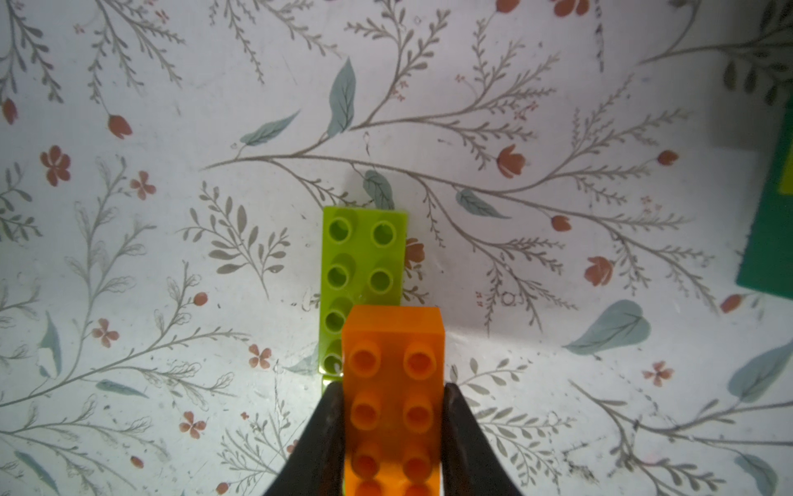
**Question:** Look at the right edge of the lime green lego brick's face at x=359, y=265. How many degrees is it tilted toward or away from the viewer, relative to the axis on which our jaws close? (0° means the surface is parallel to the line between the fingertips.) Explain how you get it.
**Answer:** Normal (right, down, forward): (-0.01, 0.12, -0.99)
Line between the fingertips: (1.00, 0.01, 0.01)
Result: 1° toward

